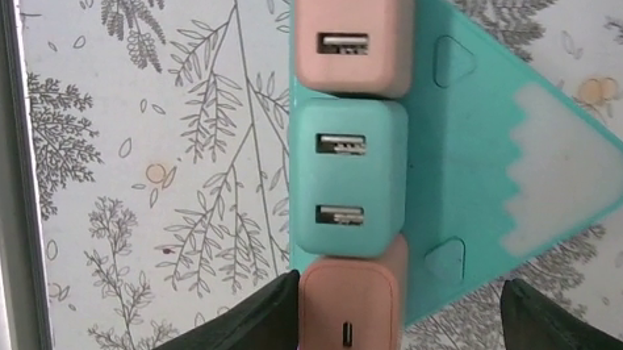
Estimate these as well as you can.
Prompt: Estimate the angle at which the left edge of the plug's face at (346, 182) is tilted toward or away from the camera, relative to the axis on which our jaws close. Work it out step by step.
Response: Normal (right, down, forward): x=-0.17, y=0.12, z=-0.98
Line between the fingertips: x=0.98, y=0.00, z=-0.18
Result: 1 degree toward the camera.

